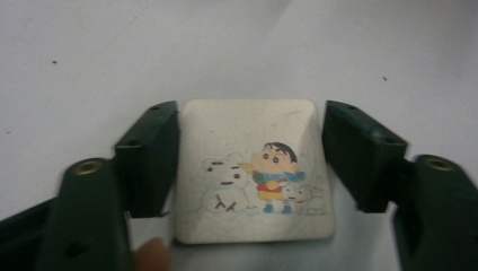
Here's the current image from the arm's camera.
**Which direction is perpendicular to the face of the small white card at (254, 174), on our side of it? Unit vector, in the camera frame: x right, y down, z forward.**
[0.04, -0.39, -0.92]

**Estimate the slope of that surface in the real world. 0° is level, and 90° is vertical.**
1 deg

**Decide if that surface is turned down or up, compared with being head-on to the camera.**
up

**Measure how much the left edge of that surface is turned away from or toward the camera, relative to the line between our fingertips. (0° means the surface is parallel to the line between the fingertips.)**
toward by 2 deg

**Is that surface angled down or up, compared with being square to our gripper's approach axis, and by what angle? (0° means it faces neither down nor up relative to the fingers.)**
up by 40 deg

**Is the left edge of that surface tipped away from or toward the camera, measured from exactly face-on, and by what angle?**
toward by 6 deg

